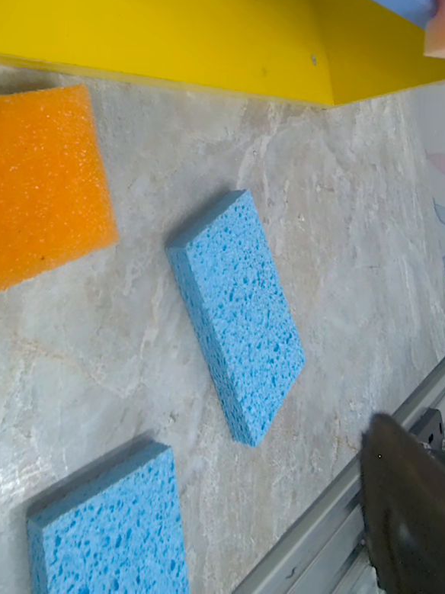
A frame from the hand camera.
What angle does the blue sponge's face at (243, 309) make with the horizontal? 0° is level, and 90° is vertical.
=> 2°
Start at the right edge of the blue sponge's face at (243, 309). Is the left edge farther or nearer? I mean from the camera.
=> Nearer
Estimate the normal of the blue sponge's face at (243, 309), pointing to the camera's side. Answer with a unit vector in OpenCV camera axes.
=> [0.80, 0.00, -0.60]
